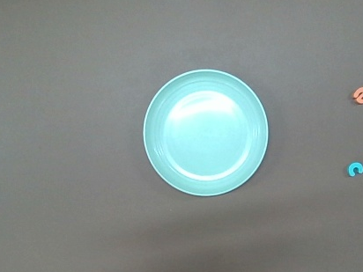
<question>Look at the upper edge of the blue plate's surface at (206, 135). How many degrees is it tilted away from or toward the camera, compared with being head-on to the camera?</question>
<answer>1 deg away from the camera</answer>
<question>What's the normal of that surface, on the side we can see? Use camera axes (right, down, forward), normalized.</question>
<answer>(-0.09, -0.01, -1.00)</answer>
